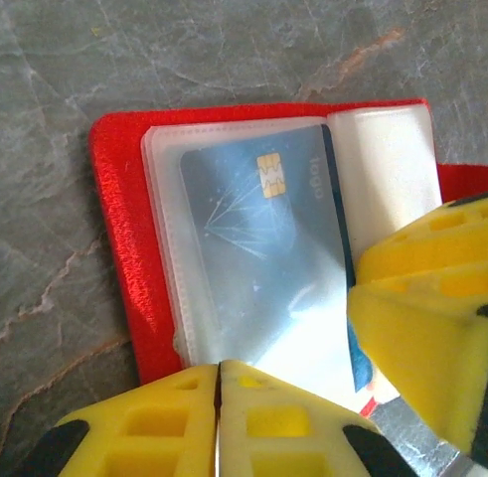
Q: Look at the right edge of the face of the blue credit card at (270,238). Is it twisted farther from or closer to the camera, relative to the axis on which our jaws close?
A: Farther from the camera.
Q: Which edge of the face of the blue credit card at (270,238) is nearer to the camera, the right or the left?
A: The left edge.
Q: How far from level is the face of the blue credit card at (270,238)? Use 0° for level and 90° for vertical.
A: 2°.
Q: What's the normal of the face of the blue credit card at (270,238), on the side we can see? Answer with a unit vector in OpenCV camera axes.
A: [0.63, -0.01, -0.78]
